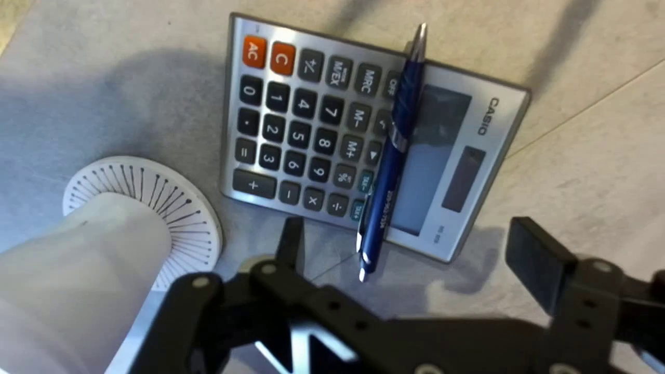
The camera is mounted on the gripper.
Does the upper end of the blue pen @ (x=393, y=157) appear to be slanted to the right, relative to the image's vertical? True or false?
true
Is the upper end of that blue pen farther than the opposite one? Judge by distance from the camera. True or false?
false
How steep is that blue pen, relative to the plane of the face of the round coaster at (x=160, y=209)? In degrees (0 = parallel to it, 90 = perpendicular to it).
1°
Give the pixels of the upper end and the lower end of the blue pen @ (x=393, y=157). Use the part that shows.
(x=427, y=24) and (x=361, y=280)
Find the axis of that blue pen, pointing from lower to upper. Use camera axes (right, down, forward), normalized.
[0.16, -0.87, -0.47]
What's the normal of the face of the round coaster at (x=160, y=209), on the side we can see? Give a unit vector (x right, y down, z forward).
[-0.10, 0.47, -0.88]
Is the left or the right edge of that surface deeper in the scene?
the left edge
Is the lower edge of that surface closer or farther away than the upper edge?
farther away
